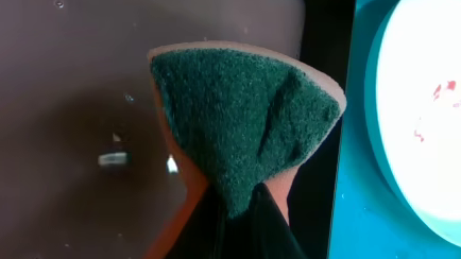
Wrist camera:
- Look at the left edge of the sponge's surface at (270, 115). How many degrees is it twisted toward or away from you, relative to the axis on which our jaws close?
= toward by 4 deg
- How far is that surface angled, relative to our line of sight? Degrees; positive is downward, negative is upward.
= 4
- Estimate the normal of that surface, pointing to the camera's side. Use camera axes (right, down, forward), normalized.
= (0.06, 0.11, -0.99)
